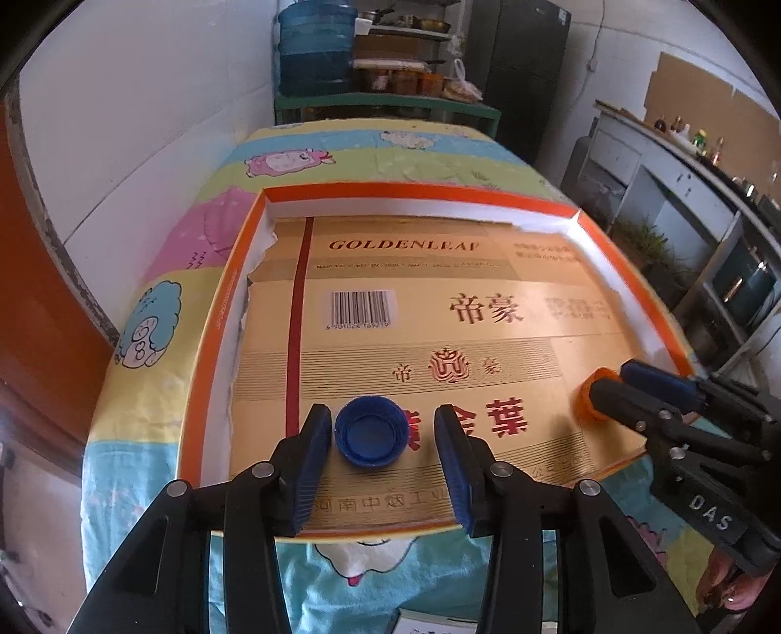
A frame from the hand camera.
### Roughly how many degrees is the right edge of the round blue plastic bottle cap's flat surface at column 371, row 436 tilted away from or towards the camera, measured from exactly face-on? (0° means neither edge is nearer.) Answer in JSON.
{"direction": "away", "degrees": 1}

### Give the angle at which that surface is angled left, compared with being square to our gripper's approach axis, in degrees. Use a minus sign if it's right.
-3

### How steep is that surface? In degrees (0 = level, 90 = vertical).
13 degrees.

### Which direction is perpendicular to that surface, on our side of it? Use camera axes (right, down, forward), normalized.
(0.07, -0.47, -0.88)

